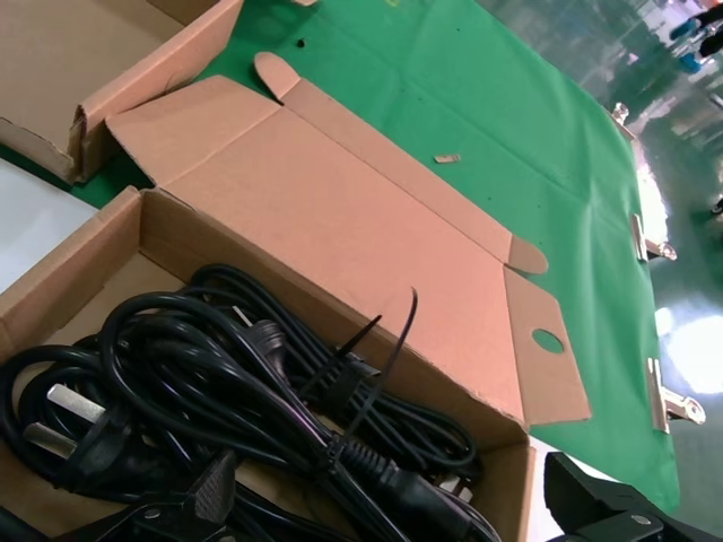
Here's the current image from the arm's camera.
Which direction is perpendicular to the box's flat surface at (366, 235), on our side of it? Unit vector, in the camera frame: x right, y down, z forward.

x=0.54, y=-0.64, z=-0.54

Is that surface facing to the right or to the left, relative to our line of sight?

to the right

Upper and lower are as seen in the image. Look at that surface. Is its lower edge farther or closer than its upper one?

closer

